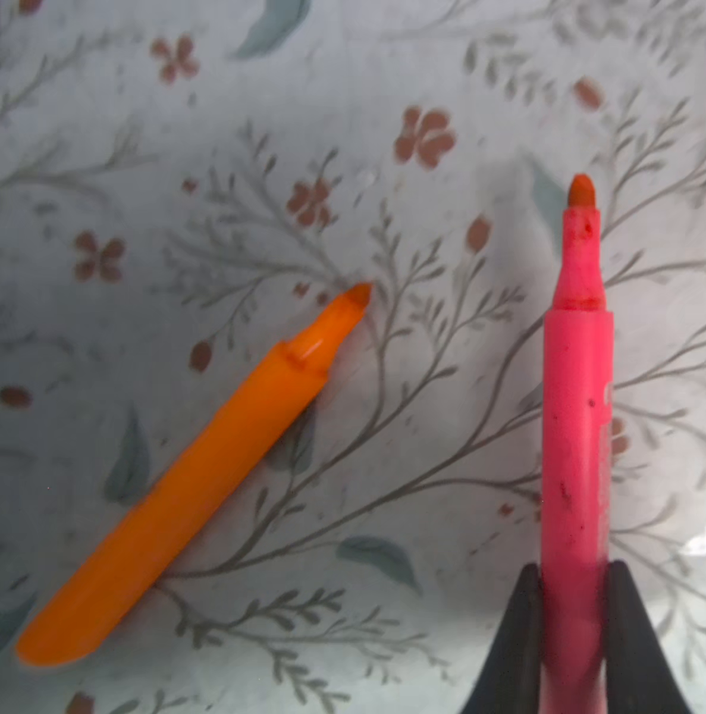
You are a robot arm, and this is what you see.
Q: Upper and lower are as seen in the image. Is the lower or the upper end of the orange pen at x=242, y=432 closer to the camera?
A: the upper end
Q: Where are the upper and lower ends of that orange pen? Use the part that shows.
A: x=367, y=284 and x=41, y=667
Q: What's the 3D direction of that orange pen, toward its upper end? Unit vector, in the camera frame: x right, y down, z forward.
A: (0.60, -0.75, -0.29)
